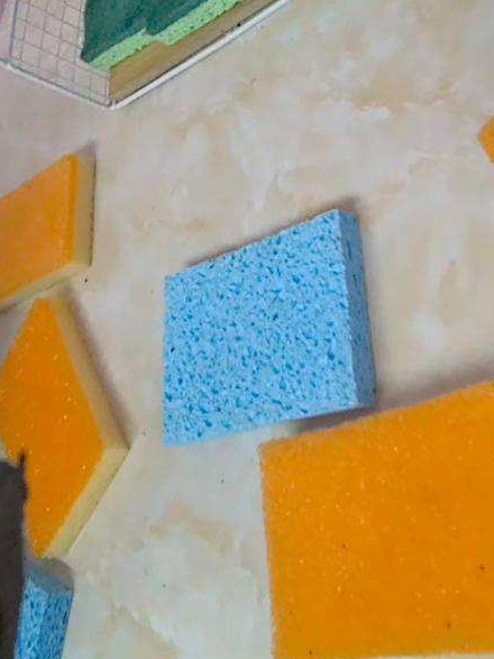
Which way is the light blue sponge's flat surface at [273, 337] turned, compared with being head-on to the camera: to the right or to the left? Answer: Left.
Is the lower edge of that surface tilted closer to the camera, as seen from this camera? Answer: Yes.
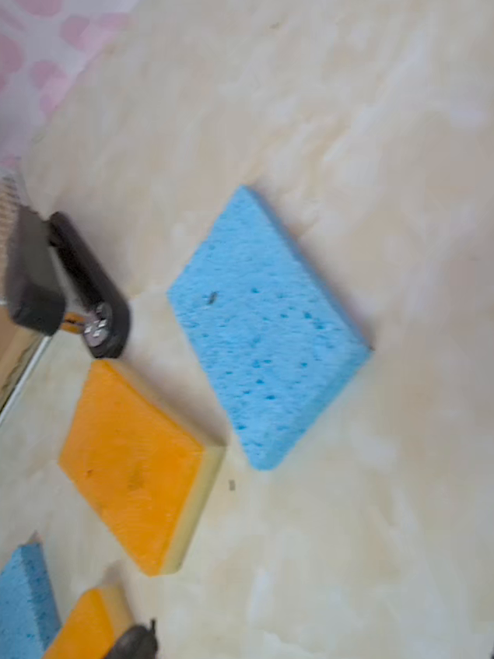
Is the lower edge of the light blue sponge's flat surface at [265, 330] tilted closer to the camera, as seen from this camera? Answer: Yes.
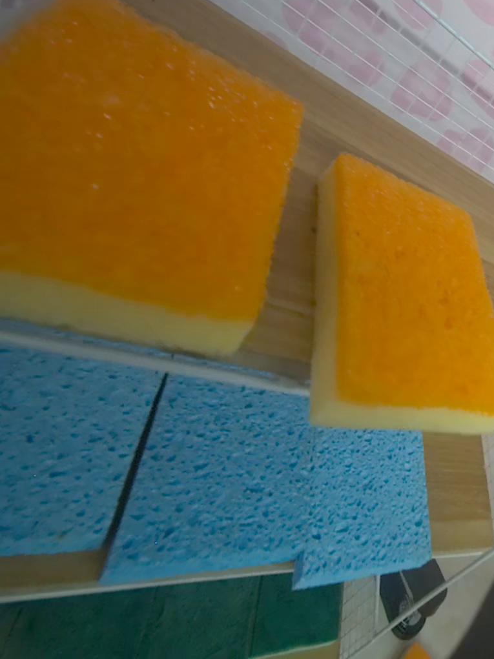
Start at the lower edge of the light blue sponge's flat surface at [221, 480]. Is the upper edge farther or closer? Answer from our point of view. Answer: Farther.
